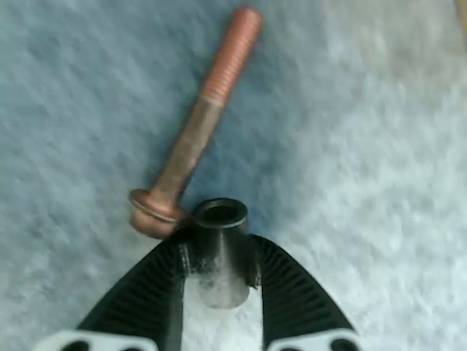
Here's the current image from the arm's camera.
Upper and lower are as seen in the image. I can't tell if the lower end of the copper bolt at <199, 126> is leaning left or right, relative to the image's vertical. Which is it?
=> left
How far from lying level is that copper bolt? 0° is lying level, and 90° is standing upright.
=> 1 degree
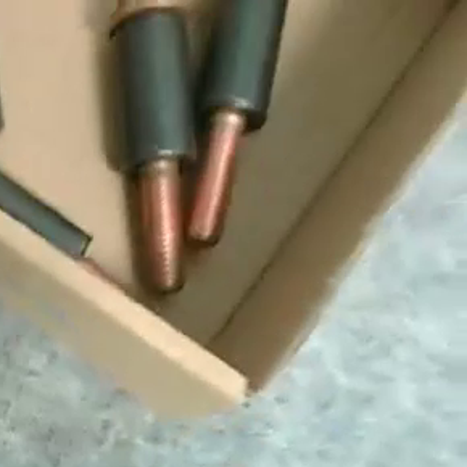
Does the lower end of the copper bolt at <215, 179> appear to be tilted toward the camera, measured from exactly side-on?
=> yes
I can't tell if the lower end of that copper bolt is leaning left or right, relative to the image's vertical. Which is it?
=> left
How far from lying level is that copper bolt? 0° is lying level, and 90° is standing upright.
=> 6 degrees
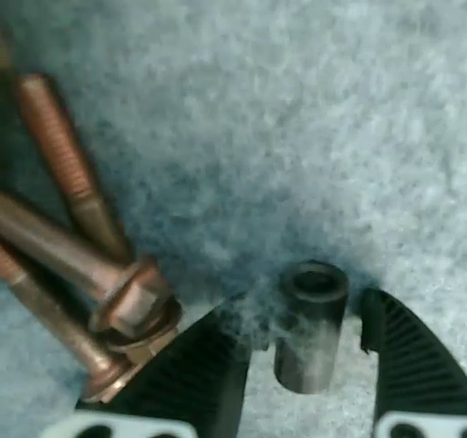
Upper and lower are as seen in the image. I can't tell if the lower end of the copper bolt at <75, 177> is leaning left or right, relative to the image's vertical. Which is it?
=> right
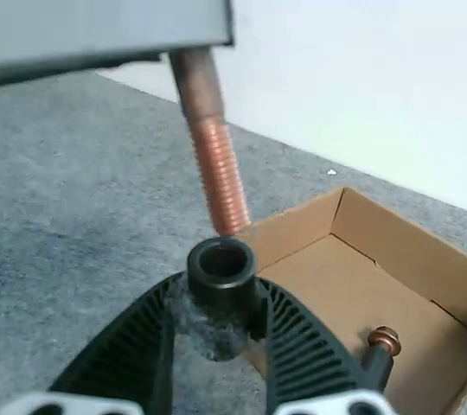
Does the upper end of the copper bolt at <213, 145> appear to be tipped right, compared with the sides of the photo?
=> no
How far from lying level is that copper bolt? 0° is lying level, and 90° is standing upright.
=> 59 degrees
